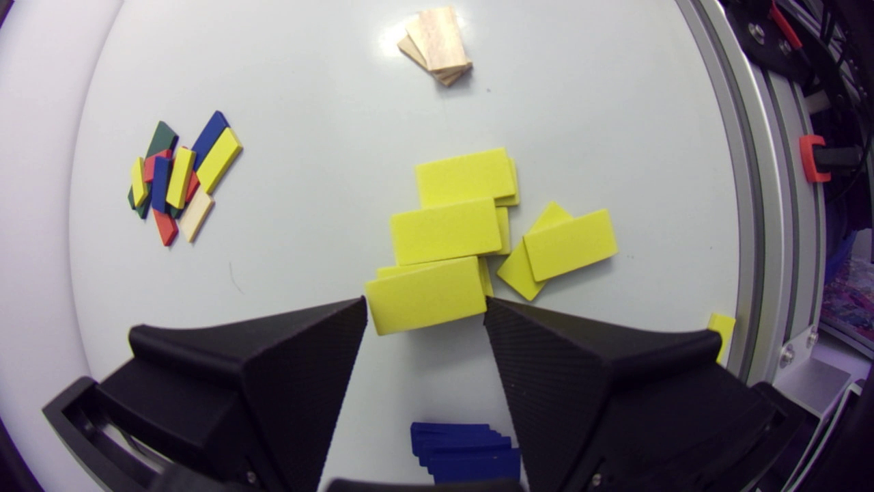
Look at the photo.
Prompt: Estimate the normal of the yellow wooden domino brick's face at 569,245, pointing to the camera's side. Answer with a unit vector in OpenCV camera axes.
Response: [-0.14, 0.05, -0.99]

